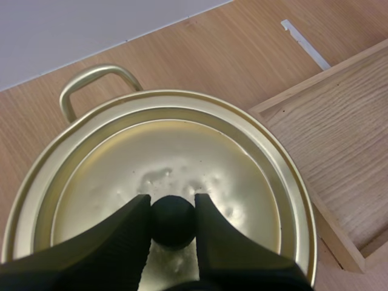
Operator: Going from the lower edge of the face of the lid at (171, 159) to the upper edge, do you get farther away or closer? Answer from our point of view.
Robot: Farther away.
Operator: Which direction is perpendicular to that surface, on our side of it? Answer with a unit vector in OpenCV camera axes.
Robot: (0.07, -0.35, -0.93)
